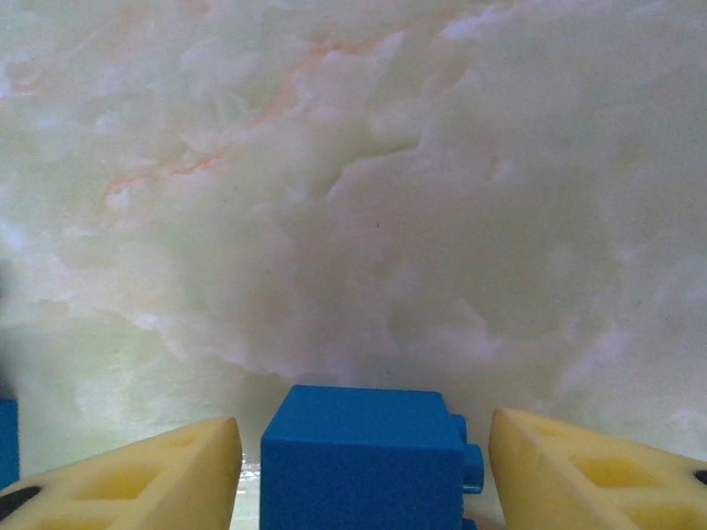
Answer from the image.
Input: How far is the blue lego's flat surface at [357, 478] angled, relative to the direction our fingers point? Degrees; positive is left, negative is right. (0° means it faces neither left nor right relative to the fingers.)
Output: 1
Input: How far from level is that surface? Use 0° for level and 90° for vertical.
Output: 6 degrees
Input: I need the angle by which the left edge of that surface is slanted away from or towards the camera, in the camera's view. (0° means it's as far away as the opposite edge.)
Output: away from the camera by 2 degrees
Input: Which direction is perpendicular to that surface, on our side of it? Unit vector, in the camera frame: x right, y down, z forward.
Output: [-0.04, -0.06, -1.00]
